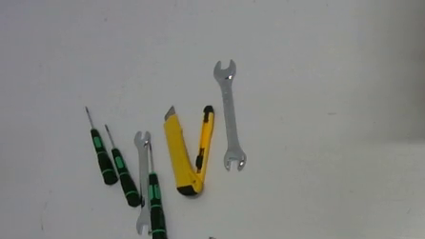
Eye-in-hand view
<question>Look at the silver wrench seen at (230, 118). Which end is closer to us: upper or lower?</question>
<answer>Lower</answer>
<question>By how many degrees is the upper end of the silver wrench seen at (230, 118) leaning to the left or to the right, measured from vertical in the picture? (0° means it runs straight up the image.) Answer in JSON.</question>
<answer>{"direction": "left", "degrees": 7}</answer>
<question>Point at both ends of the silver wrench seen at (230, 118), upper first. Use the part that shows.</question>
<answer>(223, 60) and (236, 171)</answer>
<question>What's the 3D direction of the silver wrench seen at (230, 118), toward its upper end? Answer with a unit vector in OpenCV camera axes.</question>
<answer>(-0.07, -0.85, 0.51)</answer>
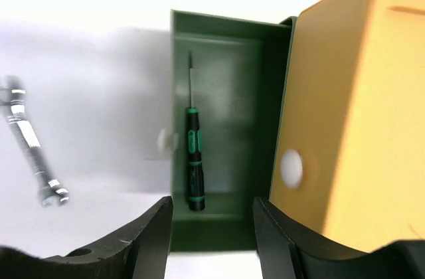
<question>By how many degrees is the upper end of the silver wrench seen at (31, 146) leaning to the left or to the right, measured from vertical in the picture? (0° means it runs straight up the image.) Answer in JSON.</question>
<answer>{"direction": "left", "degrees": 24}</answer>
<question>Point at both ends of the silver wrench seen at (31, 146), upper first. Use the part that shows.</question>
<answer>(0, 77) and (57, 206)</answer>
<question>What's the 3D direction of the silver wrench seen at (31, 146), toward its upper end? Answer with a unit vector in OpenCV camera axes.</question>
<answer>(-0.21, -0.95, -0.23)</answer>
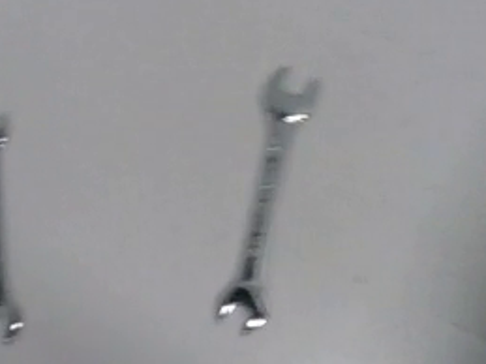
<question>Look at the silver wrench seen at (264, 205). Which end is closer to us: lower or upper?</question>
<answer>Lower</answer>
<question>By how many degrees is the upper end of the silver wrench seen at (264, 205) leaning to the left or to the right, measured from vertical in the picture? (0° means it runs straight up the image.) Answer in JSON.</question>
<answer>{"direction": "right", "degrees": 13}</answer>
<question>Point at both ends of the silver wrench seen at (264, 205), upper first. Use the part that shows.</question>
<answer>(296, 70) and (234, 330)</answer>
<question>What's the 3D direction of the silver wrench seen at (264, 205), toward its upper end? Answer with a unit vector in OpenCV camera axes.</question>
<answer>(0.21, -0.93, 0.30)</answer>
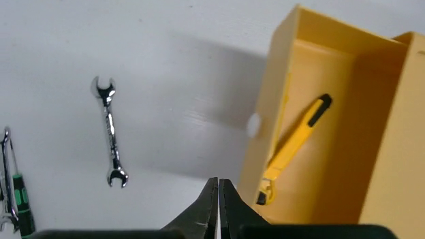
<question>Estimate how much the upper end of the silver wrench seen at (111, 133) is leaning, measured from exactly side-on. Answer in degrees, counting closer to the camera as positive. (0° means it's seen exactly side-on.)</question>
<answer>2</answer>
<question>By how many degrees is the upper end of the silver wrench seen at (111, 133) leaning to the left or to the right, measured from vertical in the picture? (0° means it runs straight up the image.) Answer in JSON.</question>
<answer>{"direction": "left", "degrees": 8}</answer>
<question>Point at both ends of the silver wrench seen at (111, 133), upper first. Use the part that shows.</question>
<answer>(103, 76) and (118, 188)</answer>
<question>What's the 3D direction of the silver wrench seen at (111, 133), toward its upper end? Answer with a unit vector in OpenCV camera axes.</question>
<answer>(-0.10, -0.99, -0.03)</answer>
